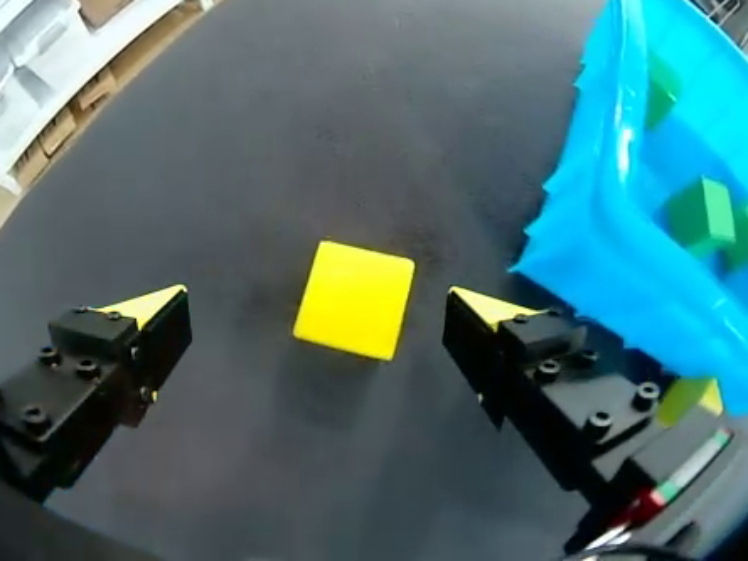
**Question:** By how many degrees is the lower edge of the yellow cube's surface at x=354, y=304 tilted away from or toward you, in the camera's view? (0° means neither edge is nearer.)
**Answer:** toward by 5°

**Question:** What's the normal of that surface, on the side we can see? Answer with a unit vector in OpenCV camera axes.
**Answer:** [0.08, -0.16, -0.98]

